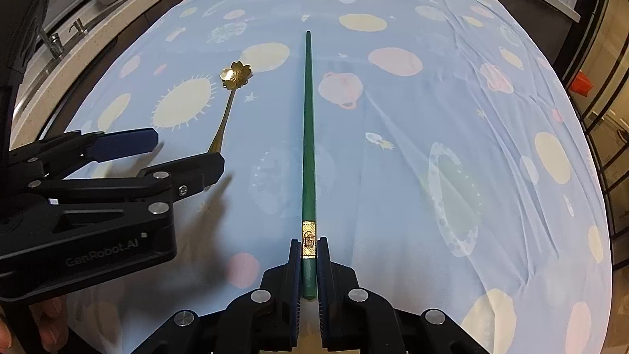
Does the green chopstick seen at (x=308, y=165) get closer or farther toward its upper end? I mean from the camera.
Farther

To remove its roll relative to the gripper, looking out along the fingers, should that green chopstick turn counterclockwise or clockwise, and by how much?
Turn it clockwise by 1°

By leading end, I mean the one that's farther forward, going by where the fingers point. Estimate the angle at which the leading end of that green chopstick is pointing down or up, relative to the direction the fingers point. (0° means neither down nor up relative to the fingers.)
Up by 47°

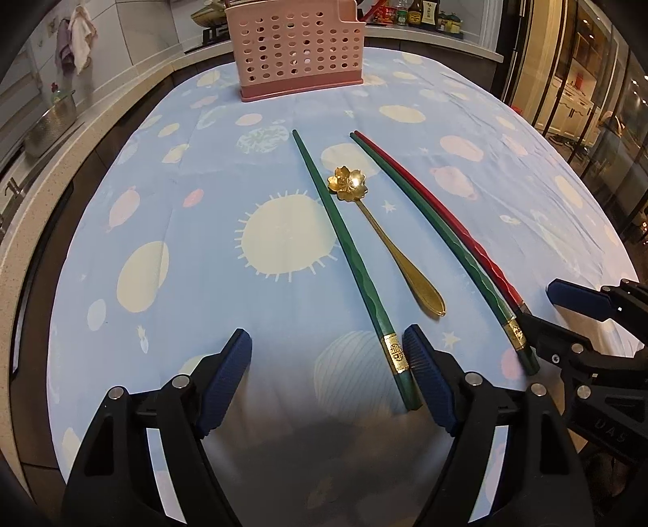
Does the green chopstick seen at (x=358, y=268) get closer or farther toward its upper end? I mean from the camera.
Farther

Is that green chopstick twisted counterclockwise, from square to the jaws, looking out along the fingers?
Yes

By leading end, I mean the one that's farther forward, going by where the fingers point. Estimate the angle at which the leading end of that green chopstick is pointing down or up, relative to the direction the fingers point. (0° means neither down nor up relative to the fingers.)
Up by 43°

